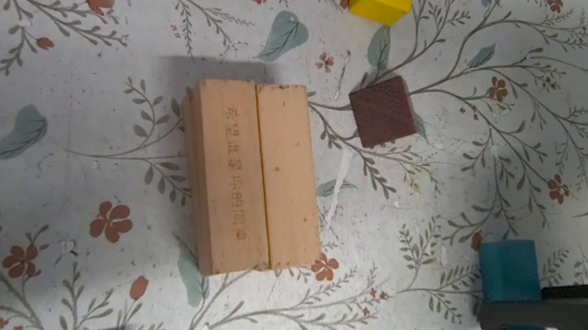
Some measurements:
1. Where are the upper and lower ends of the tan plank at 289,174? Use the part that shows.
283,83 and 294,267
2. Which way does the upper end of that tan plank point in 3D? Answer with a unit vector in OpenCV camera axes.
[-0.07, -0.99, 0.12]
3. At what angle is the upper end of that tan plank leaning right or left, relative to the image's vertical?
4 degrees left
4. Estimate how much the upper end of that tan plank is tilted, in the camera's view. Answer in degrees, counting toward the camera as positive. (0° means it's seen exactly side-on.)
-6
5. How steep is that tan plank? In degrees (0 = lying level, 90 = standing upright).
0 degrees
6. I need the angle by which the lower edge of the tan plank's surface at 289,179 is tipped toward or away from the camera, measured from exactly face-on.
6 degrees toward the camera
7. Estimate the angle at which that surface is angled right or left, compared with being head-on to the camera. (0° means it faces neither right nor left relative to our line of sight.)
24 degrees right
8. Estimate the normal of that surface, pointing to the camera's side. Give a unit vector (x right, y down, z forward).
[0.41, -0.13, -0.90]
